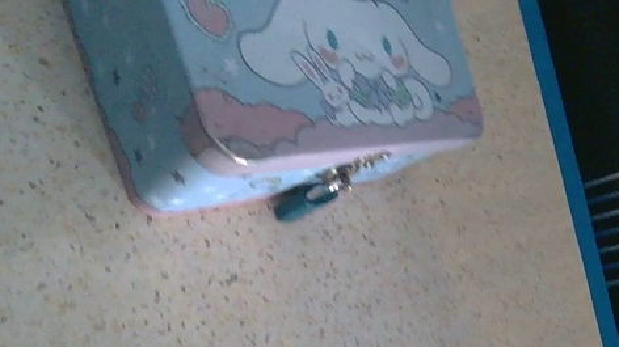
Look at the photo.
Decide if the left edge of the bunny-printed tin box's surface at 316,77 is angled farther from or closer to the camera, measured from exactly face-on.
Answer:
closer to the camera
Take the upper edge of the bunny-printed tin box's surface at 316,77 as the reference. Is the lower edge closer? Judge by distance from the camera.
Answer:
yes
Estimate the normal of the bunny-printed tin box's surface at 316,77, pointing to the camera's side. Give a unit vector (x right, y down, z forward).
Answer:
x=0.61, y=-0.33, z=-0.71
